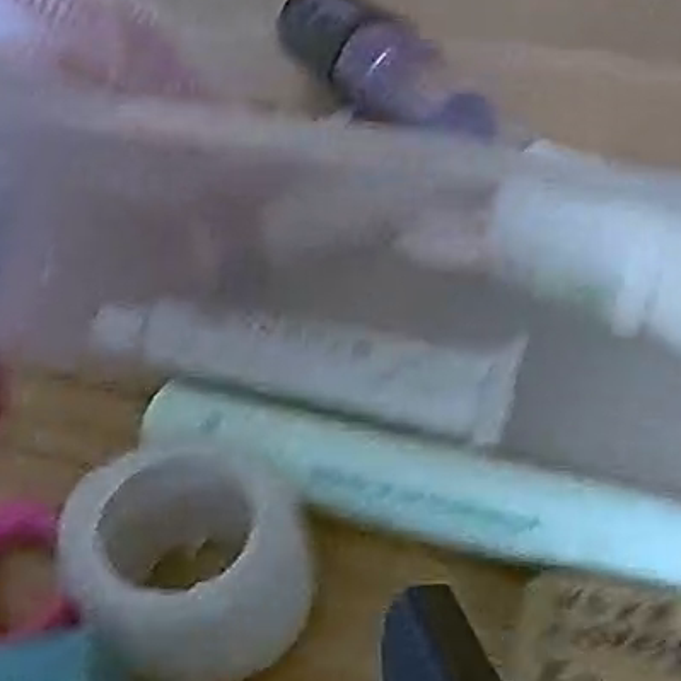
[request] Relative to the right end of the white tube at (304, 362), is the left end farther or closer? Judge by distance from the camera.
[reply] Farther.
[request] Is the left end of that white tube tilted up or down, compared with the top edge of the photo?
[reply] Up.
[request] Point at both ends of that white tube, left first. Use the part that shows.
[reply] (94, 318) and (514, 407)
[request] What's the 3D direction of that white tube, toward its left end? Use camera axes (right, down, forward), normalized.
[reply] x=-0.93, y=-0.19, z=0.32
